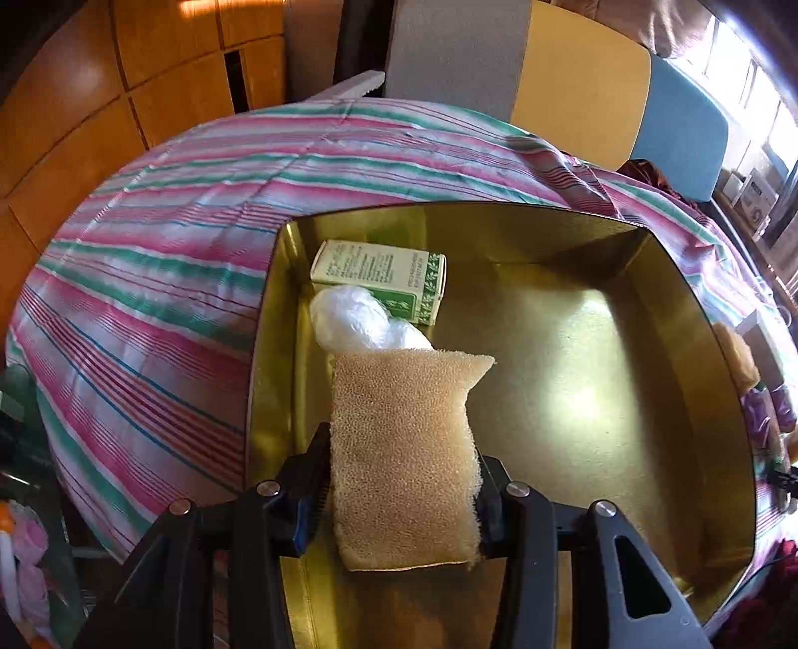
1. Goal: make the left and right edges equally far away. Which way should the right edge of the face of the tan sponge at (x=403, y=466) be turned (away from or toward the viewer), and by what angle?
turn it 1° toward the viewer
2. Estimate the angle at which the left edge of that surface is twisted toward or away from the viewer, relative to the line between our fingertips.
2° away
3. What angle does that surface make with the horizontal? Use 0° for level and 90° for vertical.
7°
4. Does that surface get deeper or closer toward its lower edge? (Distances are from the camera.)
closer
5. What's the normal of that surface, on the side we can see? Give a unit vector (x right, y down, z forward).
[-0.01, -0.64, -0.77]
